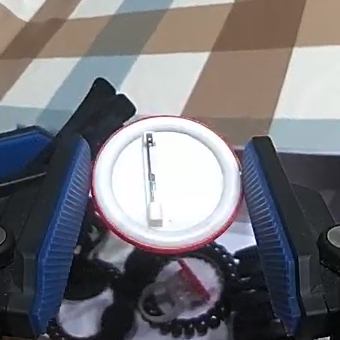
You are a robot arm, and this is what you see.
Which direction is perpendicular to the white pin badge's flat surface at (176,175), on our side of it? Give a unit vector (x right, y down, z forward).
[0.01, -0.42, -0.91]
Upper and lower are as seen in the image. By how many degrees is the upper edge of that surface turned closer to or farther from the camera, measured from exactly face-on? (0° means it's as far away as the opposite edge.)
24 deg farther from the camera
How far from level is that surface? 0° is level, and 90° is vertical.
26 deg
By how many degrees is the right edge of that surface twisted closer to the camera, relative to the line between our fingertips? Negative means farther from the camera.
0
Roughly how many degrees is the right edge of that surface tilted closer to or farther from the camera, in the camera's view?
1 deg farther from the camera
